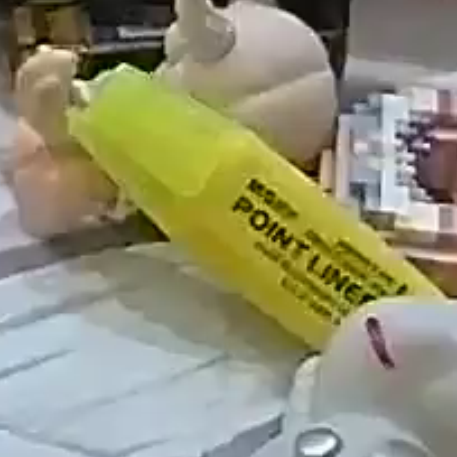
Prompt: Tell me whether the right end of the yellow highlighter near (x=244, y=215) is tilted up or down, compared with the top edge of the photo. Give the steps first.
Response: Ends: right (x=404, y=341); left (x=83, y=89)
Result: down

